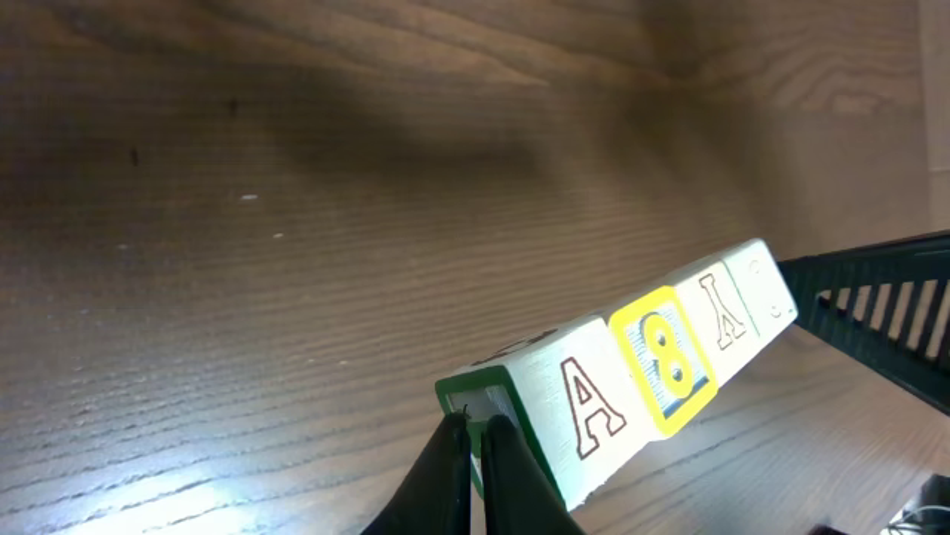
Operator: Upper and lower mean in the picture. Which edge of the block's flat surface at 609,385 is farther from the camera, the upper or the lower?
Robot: The upper edge.
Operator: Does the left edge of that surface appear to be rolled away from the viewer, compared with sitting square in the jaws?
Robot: No.
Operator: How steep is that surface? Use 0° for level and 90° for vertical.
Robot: 15 degrees.
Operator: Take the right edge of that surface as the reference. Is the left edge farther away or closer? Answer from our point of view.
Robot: Closer.
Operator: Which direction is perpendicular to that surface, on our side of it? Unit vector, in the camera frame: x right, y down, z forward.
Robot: (0.54, -0.27, -0.80)
